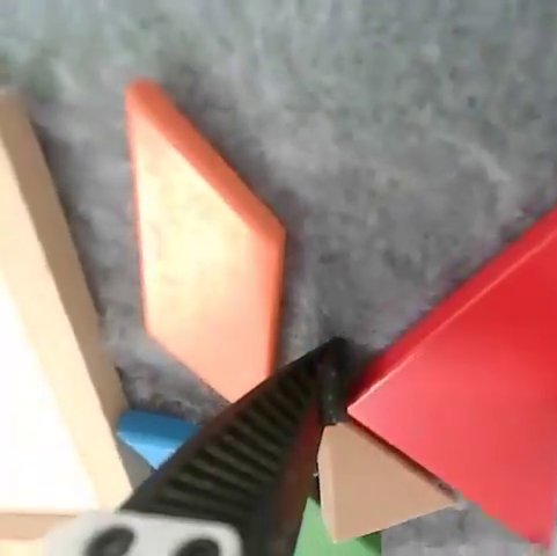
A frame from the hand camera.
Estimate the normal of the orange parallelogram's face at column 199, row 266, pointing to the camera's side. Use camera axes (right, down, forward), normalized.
(-0.21, 0.50, -0.84)
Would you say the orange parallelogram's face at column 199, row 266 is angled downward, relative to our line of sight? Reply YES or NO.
YES
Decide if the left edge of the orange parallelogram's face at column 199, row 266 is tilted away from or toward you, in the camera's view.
away
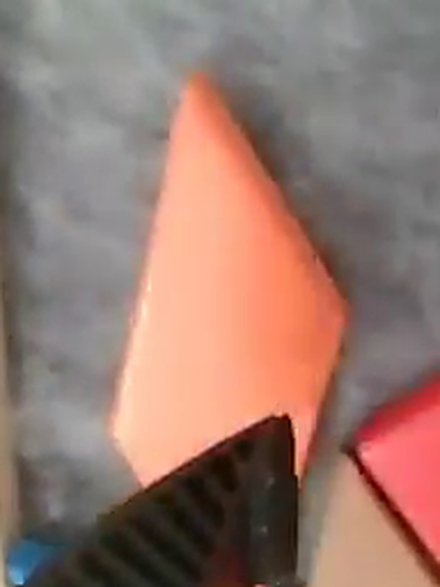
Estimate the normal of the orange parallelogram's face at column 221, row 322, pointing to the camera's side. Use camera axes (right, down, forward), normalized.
(-0.20, 0.36, -0.91)
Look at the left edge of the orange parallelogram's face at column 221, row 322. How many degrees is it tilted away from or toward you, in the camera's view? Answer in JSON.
{"direction": "away", "degrees": 12}
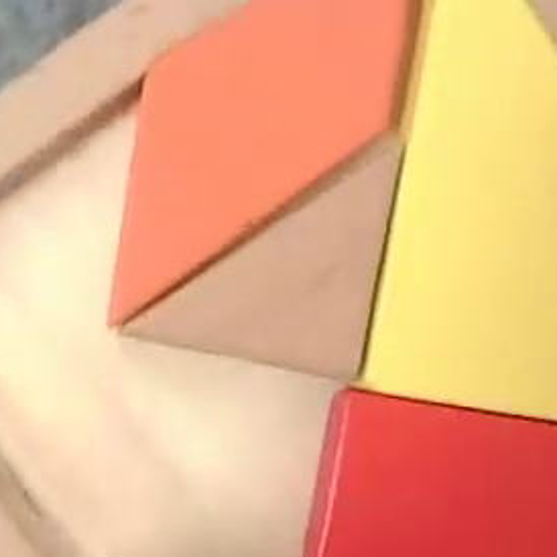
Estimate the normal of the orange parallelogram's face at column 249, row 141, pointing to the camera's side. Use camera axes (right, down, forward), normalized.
(0.13, -0.14, -0.98)
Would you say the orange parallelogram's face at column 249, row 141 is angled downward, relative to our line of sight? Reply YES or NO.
NO
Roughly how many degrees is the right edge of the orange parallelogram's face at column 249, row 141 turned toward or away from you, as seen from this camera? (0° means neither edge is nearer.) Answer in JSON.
{"direction": "away", "degrees": 6}
